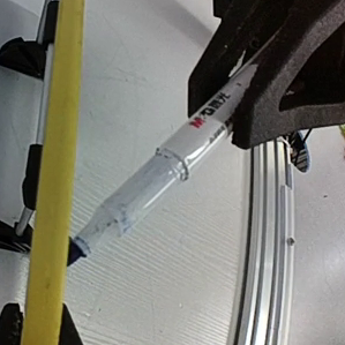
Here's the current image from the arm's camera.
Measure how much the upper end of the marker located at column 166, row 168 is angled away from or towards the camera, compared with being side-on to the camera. away from the camera by 29°
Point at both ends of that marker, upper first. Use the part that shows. column 258, row 68 and column 67, row 261
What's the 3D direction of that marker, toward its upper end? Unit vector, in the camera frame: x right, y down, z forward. x=0.63, y=-0.64, z=0.44
